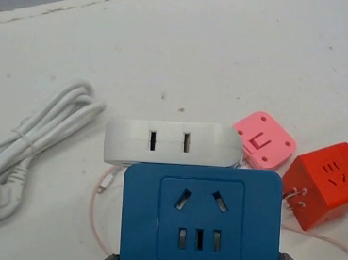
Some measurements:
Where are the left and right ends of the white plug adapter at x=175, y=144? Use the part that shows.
x=104, y=140 and x=242, y=148
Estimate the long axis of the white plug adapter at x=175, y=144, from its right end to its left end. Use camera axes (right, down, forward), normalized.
[-0.99, -0.05, 0.15]
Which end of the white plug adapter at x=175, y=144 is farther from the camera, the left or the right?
left
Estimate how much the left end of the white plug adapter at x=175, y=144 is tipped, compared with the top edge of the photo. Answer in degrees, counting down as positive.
-3
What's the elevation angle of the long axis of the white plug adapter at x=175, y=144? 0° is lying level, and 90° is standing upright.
10°
